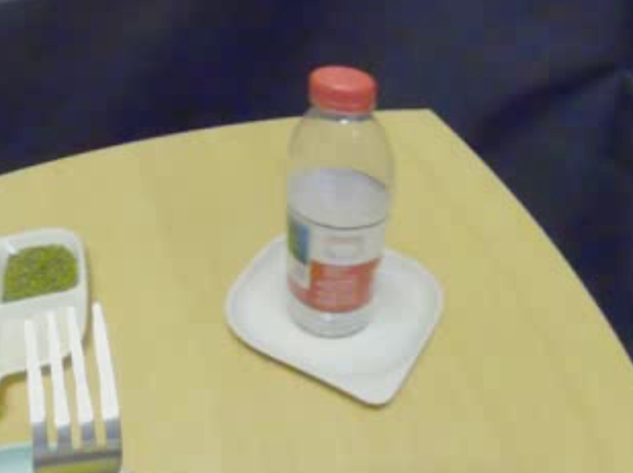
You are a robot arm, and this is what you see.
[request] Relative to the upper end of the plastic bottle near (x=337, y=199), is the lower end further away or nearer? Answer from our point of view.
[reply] Further away.
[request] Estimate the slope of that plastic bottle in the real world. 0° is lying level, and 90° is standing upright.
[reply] 82°.
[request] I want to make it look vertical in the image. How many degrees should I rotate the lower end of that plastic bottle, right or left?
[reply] Turn it right by 4°.
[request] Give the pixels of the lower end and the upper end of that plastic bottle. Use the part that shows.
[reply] (x=324, y=335) and (x=341, y=66)
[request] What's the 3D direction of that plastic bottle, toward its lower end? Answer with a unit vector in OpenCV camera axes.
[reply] x=-0.07, y=0.82, z=0.57
